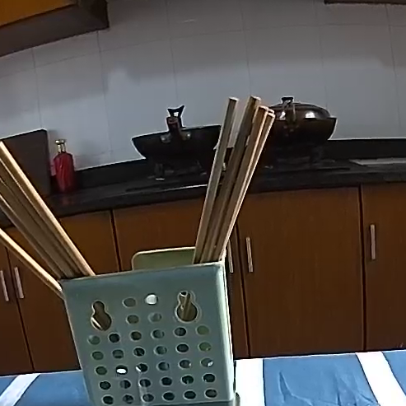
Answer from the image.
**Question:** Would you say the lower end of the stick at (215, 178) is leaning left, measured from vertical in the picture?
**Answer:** yes

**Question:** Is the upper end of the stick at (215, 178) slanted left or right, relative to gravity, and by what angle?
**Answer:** 18 degrees right

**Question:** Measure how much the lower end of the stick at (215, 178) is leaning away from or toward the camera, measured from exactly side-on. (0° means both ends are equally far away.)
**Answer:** 21 degrees away

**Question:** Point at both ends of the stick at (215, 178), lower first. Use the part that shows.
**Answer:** (196, 260) and (234, 98)

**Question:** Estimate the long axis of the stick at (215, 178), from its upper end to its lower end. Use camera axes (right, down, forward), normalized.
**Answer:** (-0.19, 0.90, 0.40)

